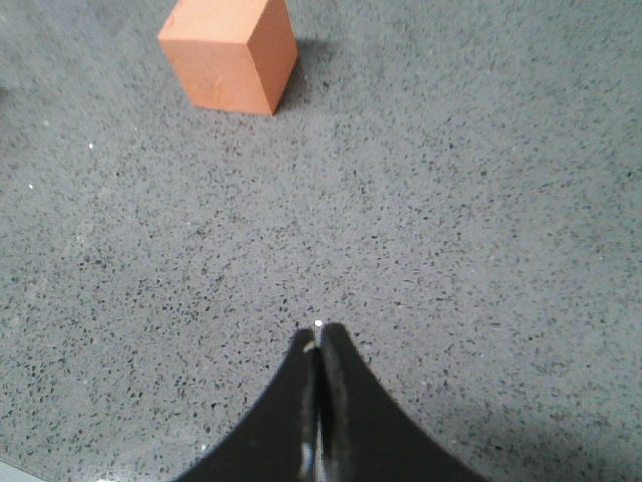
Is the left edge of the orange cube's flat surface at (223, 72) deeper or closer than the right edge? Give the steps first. Normal (right, down, forward): x=-0.28, y=0.87, z=-0.41
Result: Deeper
